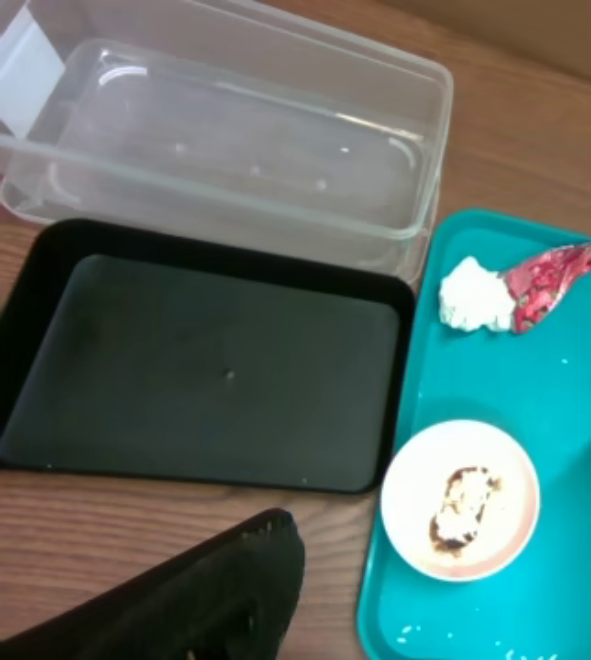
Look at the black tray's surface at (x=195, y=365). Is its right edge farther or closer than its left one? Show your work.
Normal (right, down, forward): x=-0.07, y=-0.36, z=-0.93
Result: closer
